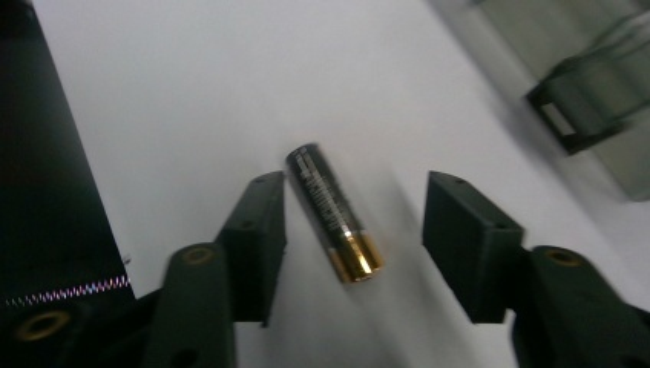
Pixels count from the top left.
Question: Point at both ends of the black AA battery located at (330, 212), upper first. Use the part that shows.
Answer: (298, 147) and (363, 280)

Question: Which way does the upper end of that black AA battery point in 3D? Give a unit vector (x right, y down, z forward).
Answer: [-0.44, -0.89, 0.10]

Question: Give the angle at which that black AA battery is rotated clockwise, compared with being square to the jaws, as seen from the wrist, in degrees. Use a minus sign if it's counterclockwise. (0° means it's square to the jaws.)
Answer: -28

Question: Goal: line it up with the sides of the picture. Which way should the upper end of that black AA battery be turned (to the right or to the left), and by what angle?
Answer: Turn it 26 deg right

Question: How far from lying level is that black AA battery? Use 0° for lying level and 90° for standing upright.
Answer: 7 deg

